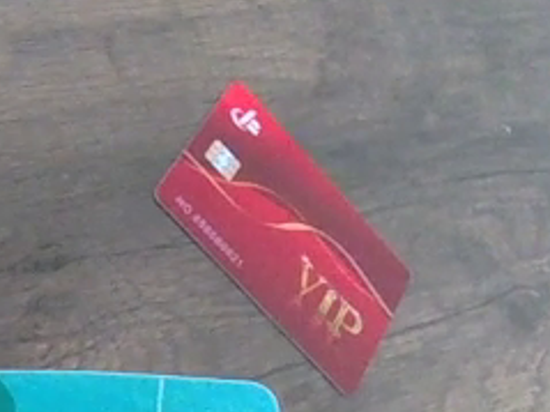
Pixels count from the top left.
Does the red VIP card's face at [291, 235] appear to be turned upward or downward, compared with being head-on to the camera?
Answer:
Up.
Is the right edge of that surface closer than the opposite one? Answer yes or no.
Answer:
No.
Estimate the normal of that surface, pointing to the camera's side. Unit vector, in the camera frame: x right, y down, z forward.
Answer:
[0.67, -0.33, -0.66]
